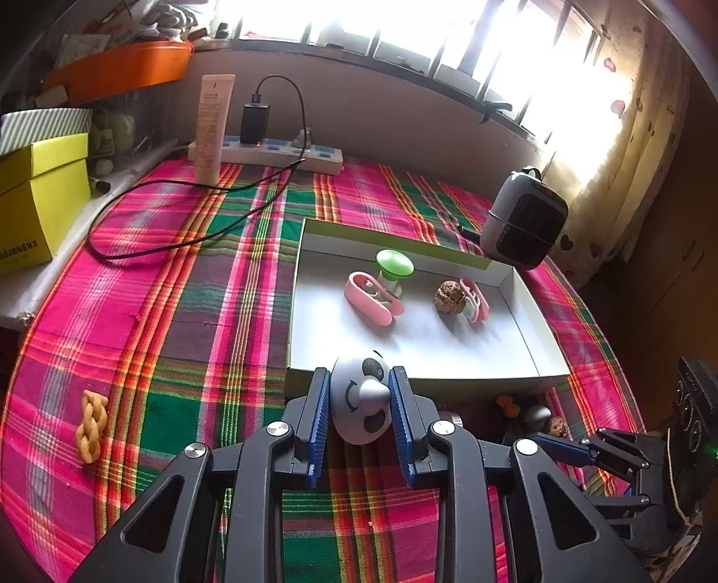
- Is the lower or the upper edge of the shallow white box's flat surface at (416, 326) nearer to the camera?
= lower
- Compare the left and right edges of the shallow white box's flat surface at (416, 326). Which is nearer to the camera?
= left
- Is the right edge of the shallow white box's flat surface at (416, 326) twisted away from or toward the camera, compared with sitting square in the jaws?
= away
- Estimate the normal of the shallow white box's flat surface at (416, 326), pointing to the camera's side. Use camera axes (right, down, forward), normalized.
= x=0.28, y=-0.68, z=-0.68
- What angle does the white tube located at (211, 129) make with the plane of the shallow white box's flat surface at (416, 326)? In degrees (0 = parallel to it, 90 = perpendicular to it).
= 84 degrees
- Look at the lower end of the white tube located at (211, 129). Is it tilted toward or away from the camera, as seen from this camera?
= away
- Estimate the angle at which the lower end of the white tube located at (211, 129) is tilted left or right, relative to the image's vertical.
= left by 6 degrees
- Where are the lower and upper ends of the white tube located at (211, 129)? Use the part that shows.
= (207, 185) and (220, 74)
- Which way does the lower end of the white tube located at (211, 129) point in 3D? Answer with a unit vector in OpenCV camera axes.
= x=-0.26, y=0.76, z=0.60
